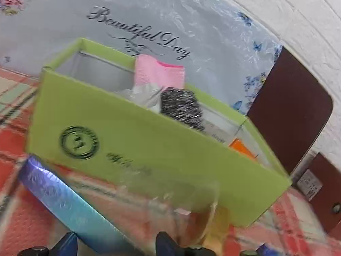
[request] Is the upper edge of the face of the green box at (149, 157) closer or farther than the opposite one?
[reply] closer
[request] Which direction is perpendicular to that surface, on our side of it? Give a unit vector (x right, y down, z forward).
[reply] [0.10, 0.49, -0.86]
